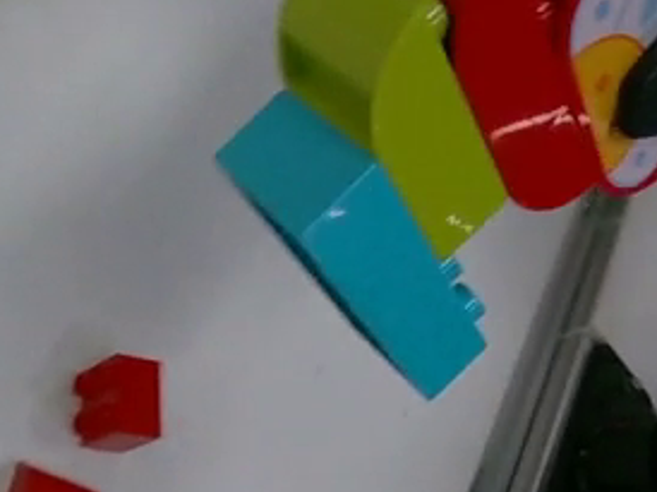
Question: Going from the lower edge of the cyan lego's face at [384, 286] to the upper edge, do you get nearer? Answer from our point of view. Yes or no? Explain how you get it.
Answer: Normal (right, down, forward): x=0.45, y=0.42, z=-0.78
Result: Yes

